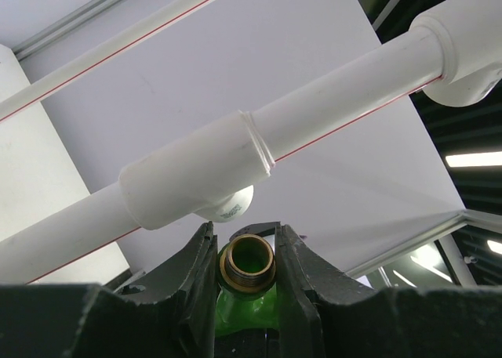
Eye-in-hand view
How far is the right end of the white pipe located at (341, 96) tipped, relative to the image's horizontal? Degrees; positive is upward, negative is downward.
29
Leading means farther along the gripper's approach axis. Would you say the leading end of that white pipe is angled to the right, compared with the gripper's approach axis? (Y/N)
Y
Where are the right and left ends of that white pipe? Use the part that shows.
(438, 42) and (263, 140)
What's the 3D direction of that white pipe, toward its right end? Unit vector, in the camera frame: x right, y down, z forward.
(0.87, -0.49, -0.05)
